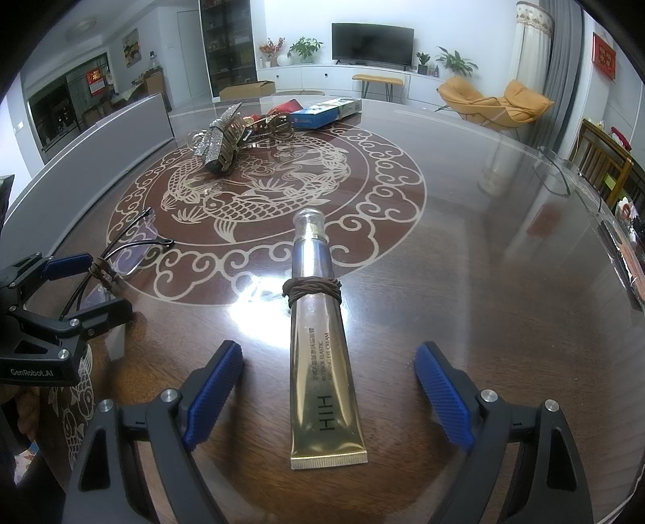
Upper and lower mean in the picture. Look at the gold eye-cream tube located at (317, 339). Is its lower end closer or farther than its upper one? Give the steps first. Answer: Ends: lower (329, 468); upper (307, 208)
Axis, upper to lower (right, down, forward): x=0.08, y=0.79, z=-0.61
Result: closer
